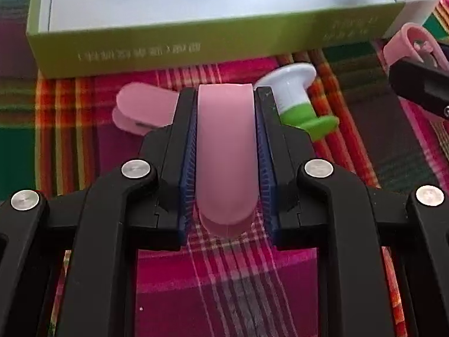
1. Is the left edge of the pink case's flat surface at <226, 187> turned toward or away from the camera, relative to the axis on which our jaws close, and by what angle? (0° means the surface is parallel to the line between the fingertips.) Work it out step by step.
Normal (right, down, forward): x=0.02, y=-0.06, z=-1.00
Line between the fingertips: x=1.00, y=0.00, z=0.02
Result: 0 degrees
